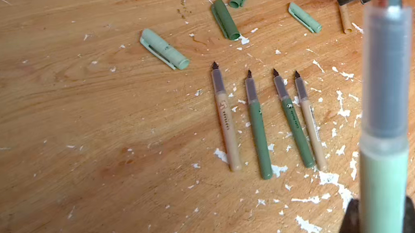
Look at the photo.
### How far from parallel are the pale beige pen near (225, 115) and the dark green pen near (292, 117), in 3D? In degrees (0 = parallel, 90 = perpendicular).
4°

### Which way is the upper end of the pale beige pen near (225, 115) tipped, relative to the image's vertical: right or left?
left

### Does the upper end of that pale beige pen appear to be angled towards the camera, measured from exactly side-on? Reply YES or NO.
NO

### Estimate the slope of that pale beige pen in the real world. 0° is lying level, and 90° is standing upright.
0°

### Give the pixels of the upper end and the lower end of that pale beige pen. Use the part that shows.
(213, 62) and (237, 170)

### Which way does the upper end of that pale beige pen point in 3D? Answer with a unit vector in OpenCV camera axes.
(-0.19, -0.89, 0.41)

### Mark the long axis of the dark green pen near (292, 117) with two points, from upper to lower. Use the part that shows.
(273, 69) and (311, 167)

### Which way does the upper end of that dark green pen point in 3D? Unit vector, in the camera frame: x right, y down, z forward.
(-0.26, -0.88, 0.41)

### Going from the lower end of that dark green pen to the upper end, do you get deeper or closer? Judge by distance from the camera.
deeper

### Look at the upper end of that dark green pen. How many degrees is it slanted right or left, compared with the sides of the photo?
left by 21°

